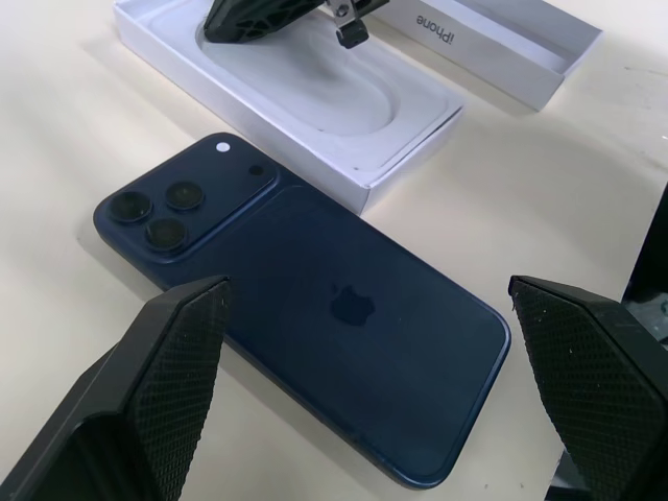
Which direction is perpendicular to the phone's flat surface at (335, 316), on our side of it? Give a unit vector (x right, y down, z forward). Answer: [0.18, -0.54, -0.82]
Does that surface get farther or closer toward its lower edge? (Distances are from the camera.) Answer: closer
